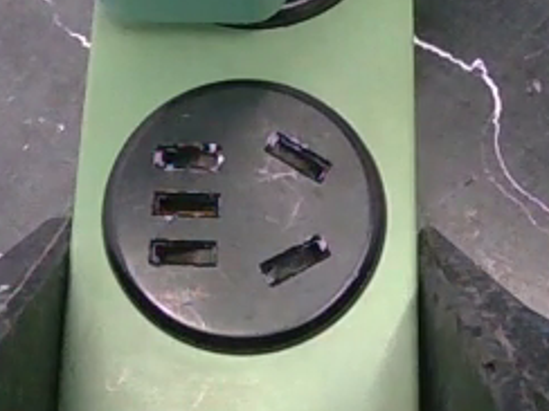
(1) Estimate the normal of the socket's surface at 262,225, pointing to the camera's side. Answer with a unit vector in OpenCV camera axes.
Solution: x=0.01, y=-0.21, z=-0.98
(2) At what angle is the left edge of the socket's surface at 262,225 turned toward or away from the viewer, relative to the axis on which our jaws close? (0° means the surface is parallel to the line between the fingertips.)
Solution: Away by 1°
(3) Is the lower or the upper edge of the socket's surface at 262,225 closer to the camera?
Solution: Lower
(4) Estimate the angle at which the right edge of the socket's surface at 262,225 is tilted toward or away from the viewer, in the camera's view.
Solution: 0°
